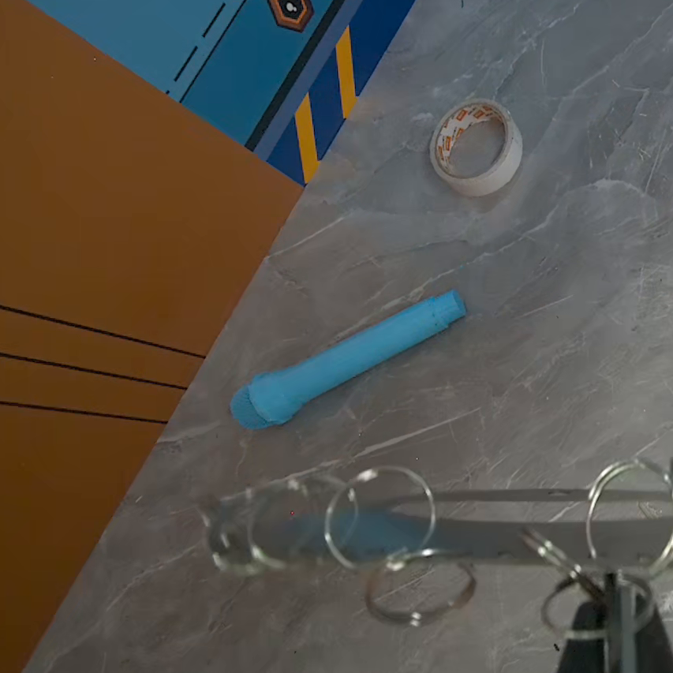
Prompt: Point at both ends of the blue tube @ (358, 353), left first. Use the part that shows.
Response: (235, 418) and (461, 299)

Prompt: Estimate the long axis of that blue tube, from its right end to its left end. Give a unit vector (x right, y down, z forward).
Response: (-0.78, 0.44, 0.44)

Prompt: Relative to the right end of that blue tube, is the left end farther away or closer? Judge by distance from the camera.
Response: farther away

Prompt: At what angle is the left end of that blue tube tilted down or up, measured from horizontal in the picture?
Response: down by 28 degrees

